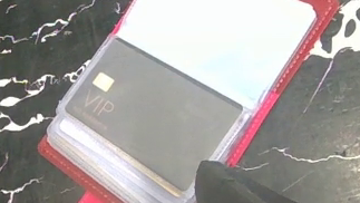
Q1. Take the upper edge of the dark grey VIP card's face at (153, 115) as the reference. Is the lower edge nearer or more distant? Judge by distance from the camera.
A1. nearer

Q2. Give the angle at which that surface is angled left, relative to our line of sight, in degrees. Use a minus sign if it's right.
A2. 13

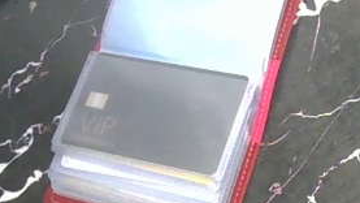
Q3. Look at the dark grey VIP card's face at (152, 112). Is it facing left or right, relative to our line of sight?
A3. left

